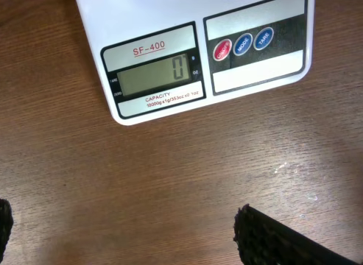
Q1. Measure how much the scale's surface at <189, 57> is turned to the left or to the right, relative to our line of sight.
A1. 14° right

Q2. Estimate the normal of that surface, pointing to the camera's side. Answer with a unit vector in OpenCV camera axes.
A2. x=0.21, y=0.40, z=-0.89

